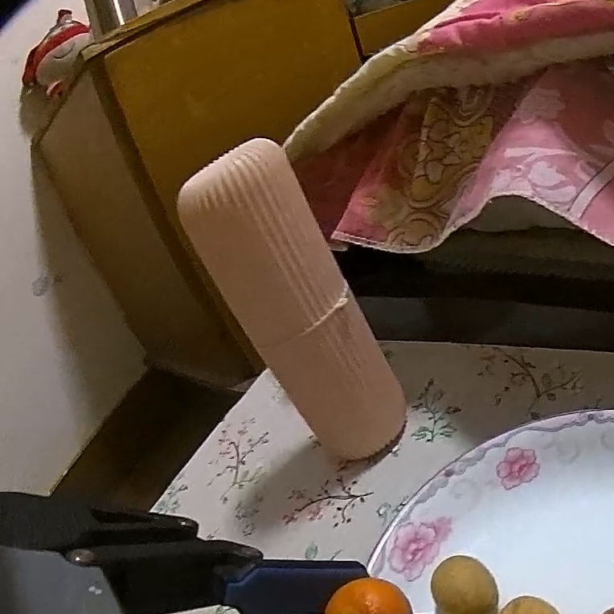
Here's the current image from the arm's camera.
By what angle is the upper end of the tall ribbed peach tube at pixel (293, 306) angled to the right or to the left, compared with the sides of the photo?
left by 30°
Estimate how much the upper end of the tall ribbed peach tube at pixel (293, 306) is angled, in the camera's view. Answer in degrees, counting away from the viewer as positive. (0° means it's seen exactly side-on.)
-23
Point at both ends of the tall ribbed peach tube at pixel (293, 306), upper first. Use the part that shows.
(214, 159) and (384, 451)
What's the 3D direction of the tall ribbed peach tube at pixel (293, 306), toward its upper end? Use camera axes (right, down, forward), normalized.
x=-0.49, y=-0.79, z=-0.37
